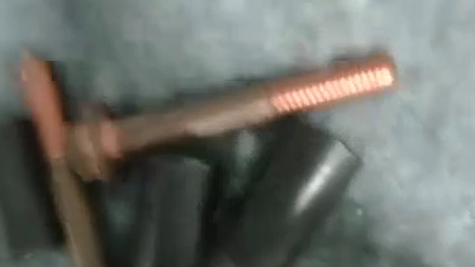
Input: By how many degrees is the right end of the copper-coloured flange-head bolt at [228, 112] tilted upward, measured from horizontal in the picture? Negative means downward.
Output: 14
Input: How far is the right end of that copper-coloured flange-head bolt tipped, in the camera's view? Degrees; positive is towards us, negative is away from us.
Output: 5
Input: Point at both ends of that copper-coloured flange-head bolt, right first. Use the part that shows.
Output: [395, 70] and [66, 152]
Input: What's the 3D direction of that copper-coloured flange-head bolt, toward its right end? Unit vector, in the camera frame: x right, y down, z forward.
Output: x=0.97, y=-0.23, z=-0.07
